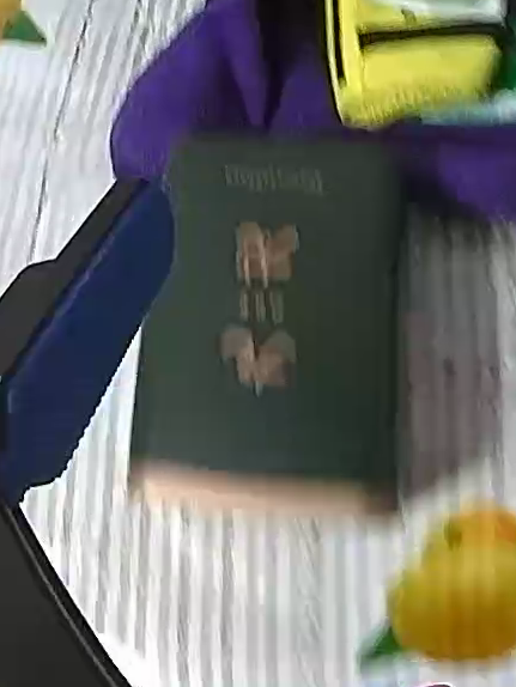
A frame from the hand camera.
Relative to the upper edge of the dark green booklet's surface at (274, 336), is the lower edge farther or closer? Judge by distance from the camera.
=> closer
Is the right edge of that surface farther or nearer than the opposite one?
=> nearer
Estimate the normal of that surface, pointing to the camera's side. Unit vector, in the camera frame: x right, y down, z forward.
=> [-0.21, -0.17, -0.96]
